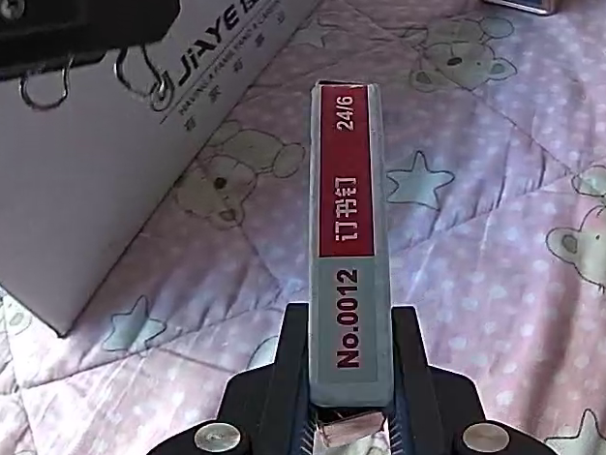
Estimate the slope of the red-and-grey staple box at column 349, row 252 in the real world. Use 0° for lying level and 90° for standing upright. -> 8°
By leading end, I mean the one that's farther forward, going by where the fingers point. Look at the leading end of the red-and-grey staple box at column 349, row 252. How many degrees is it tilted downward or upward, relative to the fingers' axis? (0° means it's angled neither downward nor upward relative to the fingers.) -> up by 42°
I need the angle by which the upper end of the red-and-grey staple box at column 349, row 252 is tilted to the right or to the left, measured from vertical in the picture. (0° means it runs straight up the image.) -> left by 1°
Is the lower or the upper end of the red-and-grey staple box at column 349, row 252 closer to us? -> lower
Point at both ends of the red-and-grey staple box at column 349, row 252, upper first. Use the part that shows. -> column 347, row 81 and column 351, row 423
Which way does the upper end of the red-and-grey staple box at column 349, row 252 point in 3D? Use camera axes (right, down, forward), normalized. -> x=0.03, y=-0.89, z=0.45
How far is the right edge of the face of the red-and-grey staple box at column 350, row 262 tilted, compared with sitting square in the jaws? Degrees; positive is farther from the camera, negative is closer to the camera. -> 1
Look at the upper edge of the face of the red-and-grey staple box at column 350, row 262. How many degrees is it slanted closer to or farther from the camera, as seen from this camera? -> farther by 24°
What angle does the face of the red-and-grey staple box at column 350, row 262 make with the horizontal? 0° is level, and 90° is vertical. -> 15°
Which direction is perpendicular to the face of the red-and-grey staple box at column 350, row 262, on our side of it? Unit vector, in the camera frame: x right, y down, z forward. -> x=-0.05, y=-0.45, z=-0.89
